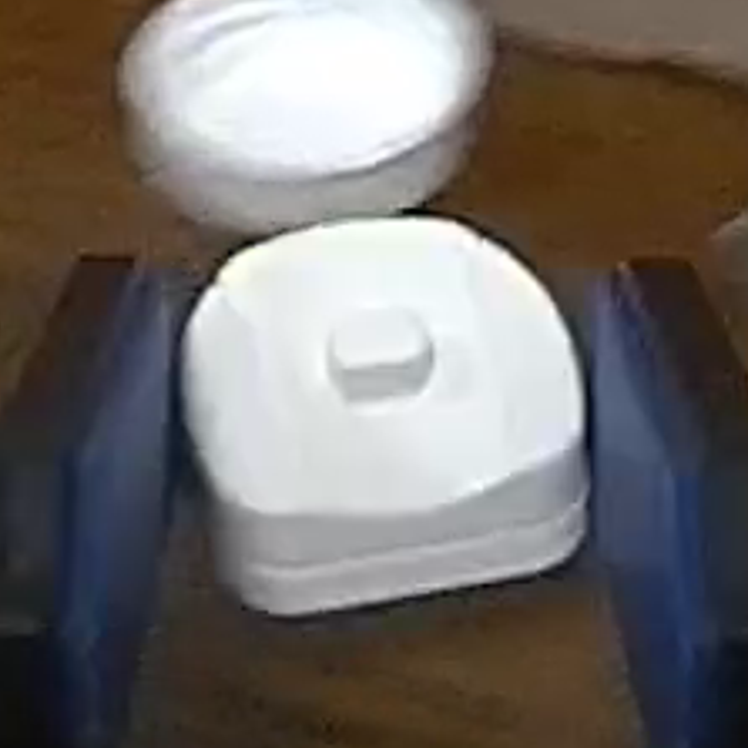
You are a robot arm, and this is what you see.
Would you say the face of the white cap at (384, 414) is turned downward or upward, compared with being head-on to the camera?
Up.
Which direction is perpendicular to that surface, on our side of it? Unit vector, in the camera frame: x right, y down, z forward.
[-0.02, -0.64, -0.76]
